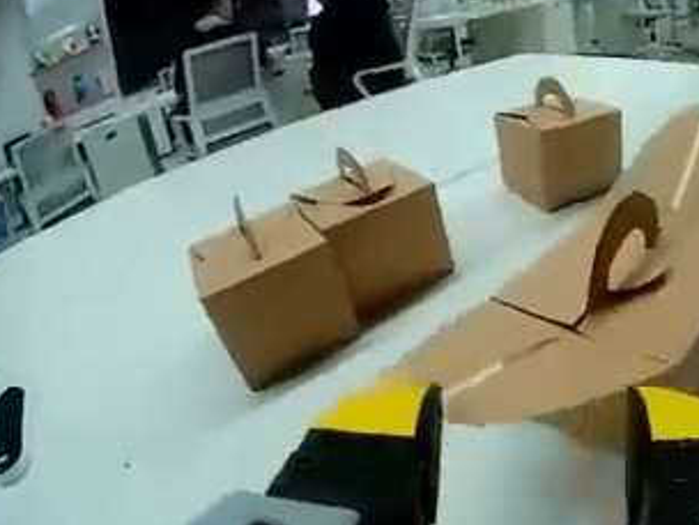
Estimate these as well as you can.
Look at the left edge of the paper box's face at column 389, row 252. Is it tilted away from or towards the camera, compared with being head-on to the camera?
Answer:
towards the camera
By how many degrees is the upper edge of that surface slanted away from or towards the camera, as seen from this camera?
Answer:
towards the camera by 22 degrees
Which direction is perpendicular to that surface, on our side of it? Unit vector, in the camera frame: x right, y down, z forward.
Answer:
[0.39, 0.35, -0.85]
